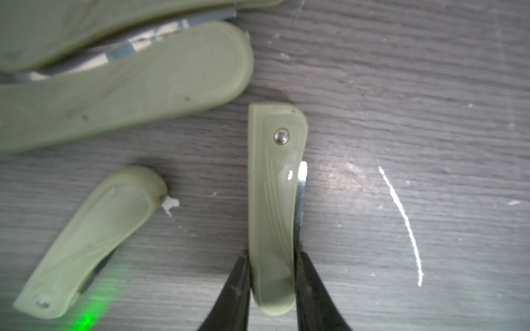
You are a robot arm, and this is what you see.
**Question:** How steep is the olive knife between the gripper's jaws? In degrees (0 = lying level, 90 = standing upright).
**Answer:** 4 degrees

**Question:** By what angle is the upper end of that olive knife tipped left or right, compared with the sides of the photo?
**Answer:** 3 degrees right

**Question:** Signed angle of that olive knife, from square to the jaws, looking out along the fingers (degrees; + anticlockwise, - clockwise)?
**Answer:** -3

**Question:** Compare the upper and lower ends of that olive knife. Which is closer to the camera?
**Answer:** the upper end

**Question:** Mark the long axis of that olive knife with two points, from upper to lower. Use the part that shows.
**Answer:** <282, 102> and <269, 315>

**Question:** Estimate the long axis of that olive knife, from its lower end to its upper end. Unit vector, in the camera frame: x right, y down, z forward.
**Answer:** x=0.04, y=-0.96, z=-0.29

